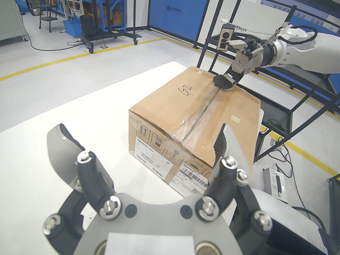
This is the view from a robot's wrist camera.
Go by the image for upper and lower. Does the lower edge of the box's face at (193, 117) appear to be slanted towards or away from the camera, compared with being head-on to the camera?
Towards the camera

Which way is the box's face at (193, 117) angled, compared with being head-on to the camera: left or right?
Right

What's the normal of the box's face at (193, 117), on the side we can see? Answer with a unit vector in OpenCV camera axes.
x=0.23, y=-0.61, z=-0.76

